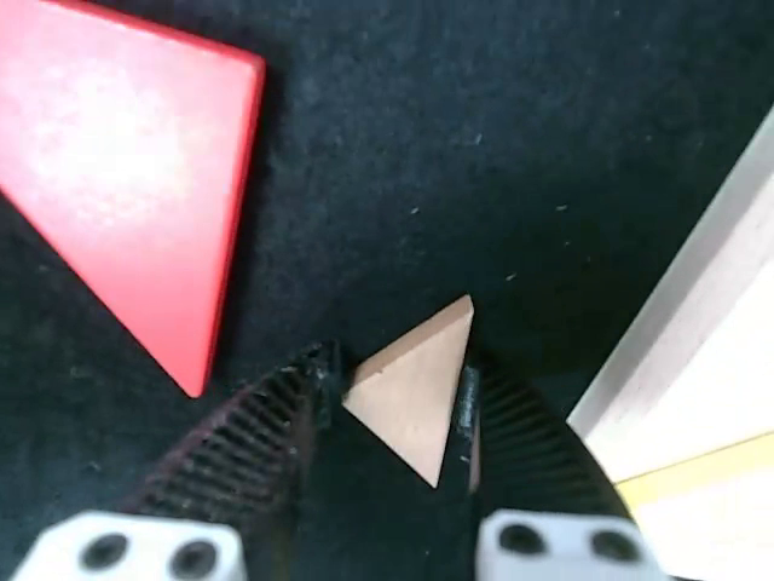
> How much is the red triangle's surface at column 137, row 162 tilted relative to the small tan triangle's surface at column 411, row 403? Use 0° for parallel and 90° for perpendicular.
5°
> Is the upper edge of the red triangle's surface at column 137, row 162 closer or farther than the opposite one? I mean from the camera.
closer
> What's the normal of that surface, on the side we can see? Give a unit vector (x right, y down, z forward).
[-0.04, 0.49, -0.87]
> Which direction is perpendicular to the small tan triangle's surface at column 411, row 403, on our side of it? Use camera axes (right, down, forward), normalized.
[0.03, 0.54, -0.84]
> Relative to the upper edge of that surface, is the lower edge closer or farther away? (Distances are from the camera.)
farther away
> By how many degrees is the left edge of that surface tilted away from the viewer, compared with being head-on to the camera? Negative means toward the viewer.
-5
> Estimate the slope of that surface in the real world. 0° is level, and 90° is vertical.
3°
